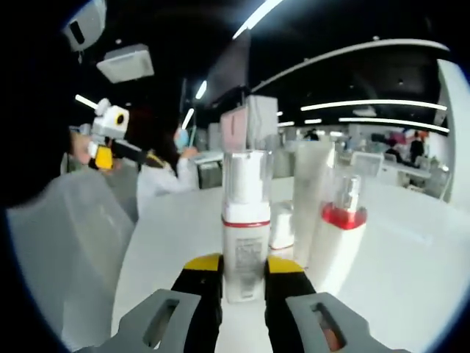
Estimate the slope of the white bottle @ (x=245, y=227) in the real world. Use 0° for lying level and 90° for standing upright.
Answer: 85°
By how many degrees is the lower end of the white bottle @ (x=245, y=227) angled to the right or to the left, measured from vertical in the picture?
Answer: 0°
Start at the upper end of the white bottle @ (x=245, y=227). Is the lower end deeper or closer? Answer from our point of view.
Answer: Deeper
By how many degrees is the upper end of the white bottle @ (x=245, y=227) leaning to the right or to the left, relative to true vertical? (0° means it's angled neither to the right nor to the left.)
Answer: Right by 1°
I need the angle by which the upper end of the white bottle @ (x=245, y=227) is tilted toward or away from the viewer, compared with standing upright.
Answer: Away by 5°
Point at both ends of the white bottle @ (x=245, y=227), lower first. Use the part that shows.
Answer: (x=245, y=303) and (x=245, y=151)
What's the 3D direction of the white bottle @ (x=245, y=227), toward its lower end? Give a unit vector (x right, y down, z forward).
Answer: [0.01, 0.99, 0.10]
